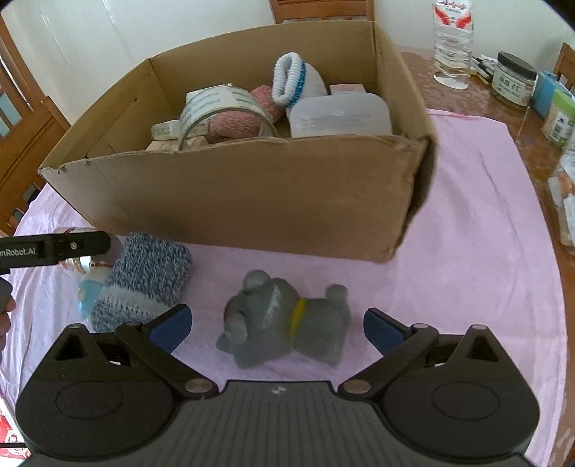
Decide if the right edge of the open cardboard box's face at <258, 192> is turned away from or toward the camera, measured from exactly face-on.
Toward the camera
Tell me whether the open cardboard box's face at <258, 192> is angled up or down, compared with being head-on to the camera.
Down
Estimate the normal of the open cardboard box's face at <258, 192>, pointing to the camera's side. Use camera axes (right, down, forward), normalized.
(-0.17, 0.85, -0.49)
